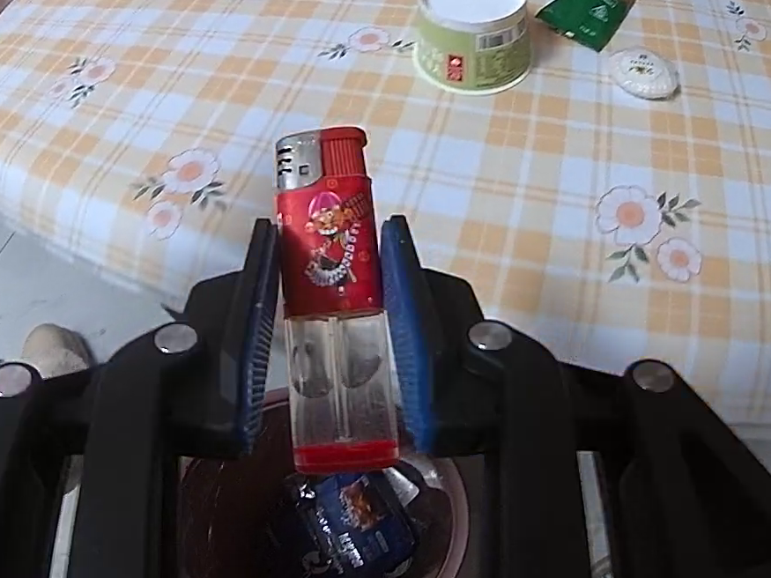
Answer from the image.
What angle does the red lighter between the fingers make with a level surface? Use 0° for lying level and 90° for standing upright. 21 deg
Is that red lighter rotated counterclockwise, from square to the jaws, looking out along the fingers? yes
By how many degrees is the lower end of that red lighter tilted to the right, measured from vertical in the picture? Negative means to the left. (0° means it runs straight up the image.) 7
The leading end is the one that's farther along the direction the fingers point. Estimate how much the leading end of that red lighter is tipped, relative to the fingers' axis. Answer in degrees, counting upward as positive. 48
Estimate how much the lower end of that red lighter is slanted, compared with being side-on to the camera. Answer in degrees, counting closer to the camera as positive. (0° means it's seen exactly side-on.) 6
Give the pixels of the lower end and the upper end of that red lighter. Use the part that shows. (x=355, y=471) and (x=314, y=129)
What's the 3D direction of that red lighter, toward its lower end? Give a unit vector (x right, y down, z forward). (0.14, 0.98, -0.11)
